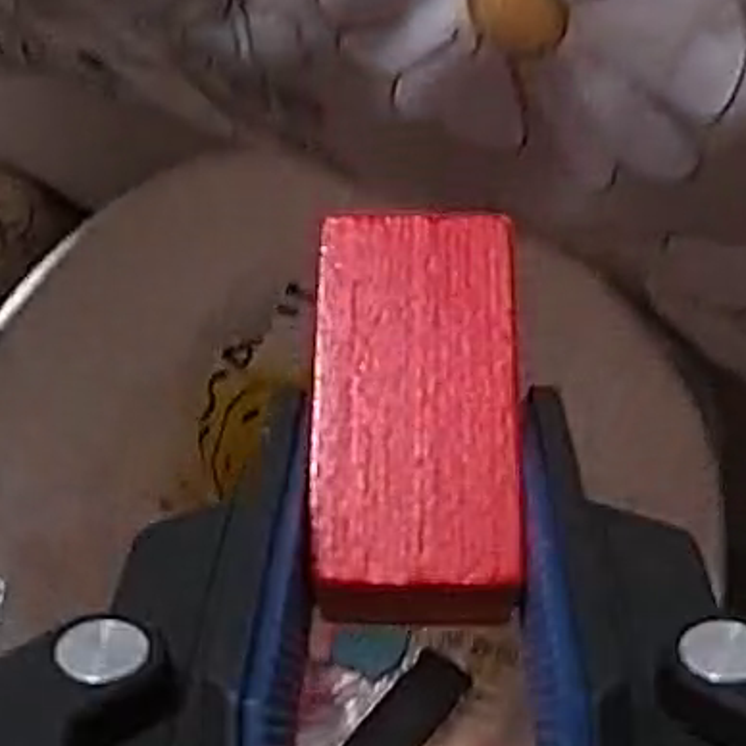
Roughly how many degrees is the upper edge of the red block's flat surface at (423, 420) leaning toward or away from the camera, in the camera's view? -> away by 20°
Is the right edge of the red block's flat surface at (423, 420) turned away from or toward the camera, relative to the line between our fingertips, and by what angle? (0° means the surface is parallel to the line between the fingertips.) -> toward by 2°
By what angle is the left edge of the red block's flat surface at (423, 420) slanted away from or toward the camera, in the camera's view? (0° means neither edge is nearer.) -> away by 2°
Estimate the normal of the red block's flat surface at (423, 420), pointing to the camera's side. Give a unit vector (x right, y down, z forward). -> x=-0.07, y=-0.38, z=-0.92
